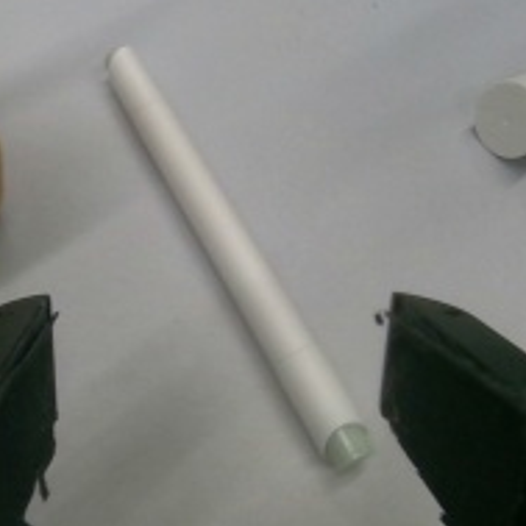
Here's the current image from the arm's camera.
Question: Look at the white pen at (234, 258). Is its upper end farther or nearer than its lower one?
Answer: Farther.

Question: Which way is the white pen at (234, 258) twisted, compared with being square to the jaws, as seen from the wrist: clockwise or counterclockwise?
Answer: CCW.

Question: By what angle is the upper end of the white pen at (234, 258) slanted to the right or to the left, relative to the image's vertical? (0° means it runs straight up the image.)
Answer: 31° left.

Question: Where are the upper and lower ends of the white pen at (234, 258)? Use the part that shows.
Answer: (111, 53) and (357, 464)

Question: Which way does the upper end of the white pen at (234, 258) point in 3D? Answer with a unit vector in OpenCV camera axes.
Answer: [-0.48, -0.78, 0.41]

